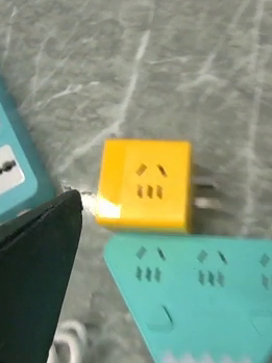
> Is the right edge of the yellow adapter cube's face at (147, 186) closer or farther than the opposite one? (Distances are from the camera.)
closer
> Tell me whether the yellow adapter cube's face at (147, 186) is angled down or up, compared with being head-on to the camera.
up
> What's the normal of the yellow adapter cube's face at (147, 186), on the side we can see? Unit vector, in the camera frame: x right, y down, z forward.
x=-0.20, y=-0.20, z=-0.96
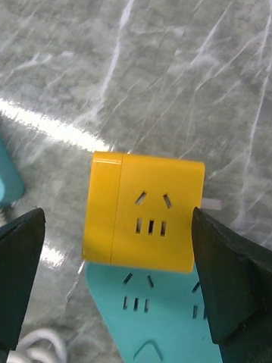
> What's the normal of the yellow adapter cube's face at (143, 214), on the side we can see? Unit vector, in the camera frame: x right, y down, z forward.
x=0.02, y=0.05, z=-1.00
